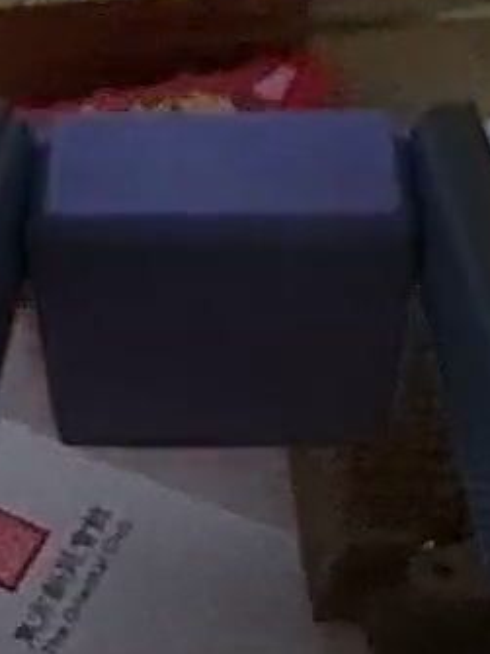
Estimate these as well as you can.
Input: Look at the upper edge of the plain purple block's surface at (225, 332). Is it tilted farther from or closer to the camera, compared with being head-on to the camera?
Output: closer
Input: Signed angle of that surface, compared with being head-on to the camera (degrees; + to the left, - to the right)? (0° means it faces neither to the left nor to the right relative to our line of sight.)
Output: 0
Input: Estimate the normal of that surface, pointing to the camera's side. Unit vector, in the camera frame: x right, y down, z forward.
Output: (0.01, 0.71, -0.70)
